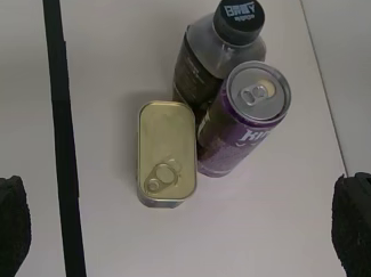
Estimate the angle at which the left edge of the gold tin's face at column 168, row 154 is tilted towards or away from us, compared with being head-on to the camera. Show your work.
Normal (right, down, forward): x=0.16, y=-0.32, z=-0.93
Result: 8 deg towards.
